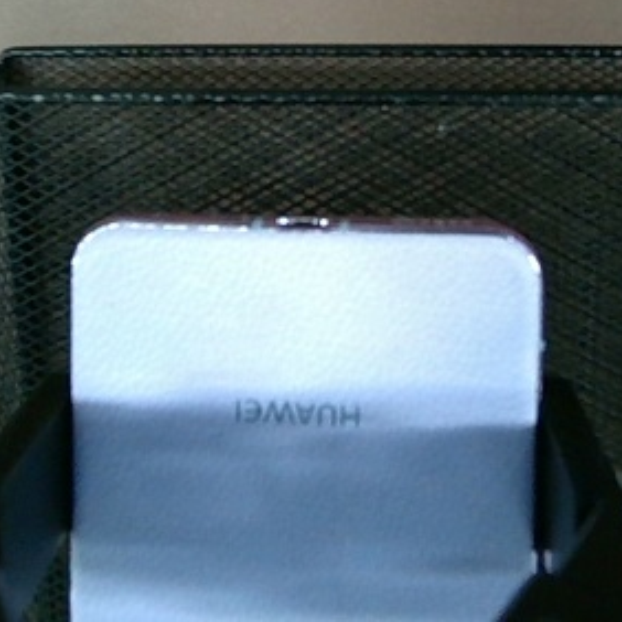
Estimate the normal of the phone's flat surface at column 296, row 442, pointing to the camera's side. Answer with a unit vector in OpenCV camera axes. [-0.08, 0.22, -0.97]
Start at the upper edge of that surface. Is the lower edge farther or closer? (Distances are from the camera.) farther
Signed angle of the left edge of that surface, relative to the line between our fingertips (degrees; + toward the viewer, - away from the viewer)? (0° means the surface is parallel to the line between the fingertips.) -1
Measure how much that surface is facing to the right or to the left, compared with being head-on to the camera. 6° left
